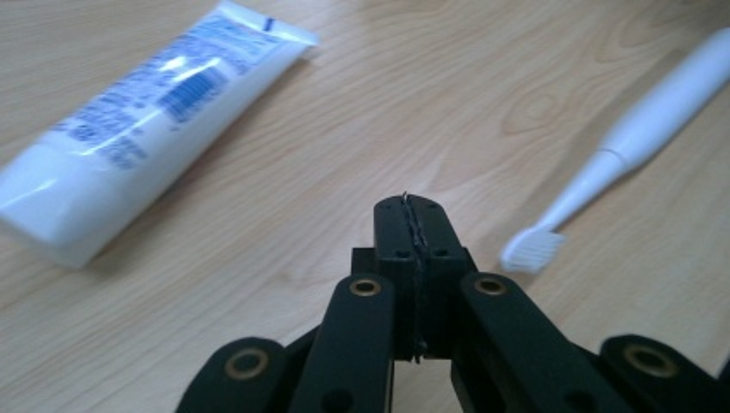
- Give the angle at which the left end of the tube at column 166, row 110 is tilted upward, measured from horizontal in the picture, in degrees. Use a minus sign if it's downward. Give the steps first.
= Ends: left column 13, row 236; right column 294, row 5
Result: -40
